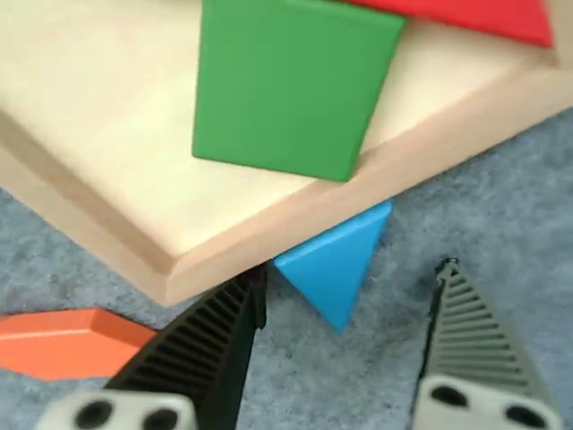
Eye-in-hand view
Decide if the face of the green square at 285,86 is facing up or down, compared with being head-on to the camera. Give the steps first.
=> Normal (right, down, forward): [0.02, 0.57, -0.82]
Result: down
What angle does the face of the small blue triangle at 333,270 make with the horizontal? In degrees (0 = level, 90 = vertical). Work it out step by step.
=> Normal (right, down, forward): [0.02, 0.57, -0.82]
Up: [0.04, 0.57, -0.82]
Result: 1 degree
